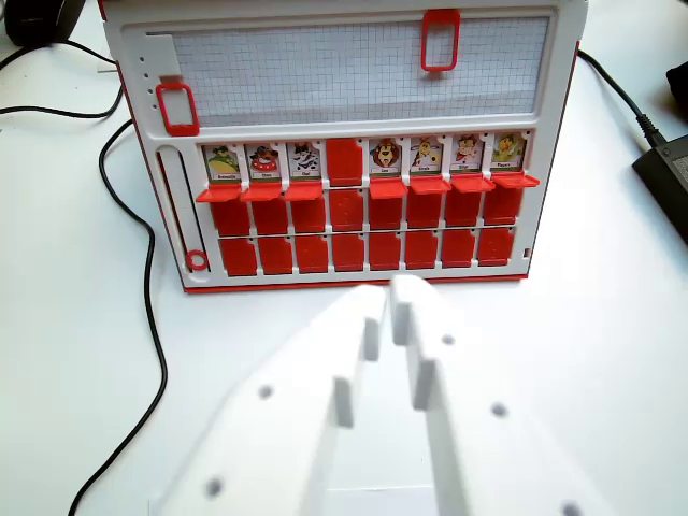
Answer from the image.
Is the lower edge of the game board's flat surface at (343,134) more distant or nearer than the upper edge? more distant
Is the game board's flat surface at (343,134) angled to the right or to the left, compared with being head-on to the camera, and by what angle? 1 degree right
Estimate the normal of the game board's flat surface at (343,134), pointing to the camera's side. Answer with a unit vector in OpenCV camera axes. [0.02, 0.52, -0.85]
